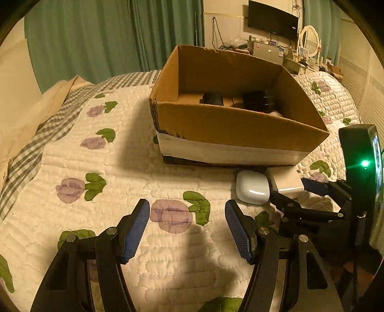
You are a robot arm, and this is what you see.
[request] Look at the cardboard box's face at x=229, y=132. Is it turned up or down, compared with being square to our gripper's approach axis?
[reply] down
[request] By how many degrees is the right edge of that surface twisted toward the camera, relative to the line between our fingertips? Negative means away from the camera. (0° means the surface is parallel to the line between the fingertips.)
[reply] 3
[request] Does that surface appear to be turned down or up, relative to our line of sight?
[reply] down
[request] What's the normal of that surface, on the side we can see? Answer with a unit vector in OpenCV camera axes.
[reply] [-0.02, 0.81, -0.58]
